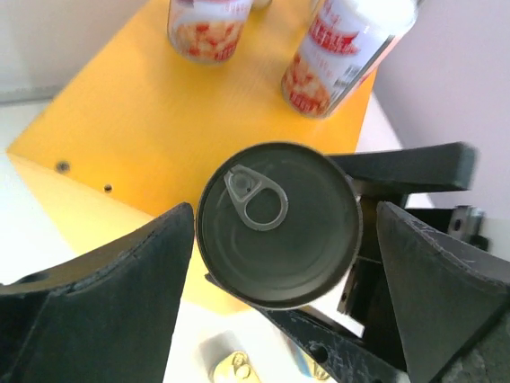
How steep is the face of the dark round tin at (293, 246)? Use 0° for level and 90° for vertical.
22°

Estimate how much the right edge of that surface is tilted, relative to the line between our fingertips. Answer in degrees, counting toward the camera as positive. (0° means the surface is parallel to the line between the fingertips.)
-7

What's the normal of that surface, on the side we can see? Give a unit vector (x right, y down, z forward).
x=0.02, y=-0.11, z=-0.99

